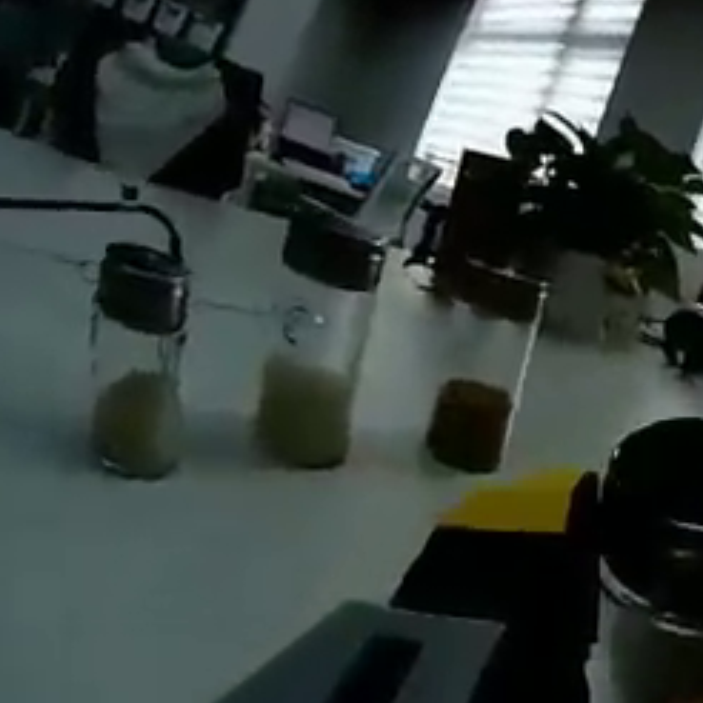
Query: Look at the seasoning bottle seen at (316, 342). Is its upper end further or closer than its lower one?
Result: closer
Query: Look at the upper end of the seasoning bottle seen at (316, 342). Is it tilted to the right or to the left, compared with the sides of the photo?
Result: right
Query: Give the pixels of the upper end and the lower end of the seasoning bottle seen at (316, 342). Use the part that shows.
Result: (343, 219) and (300, 468)
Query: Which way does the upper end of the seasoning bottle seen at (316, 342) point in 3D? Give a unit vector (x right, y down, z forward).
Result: (0.22, -0.93, -0.31)
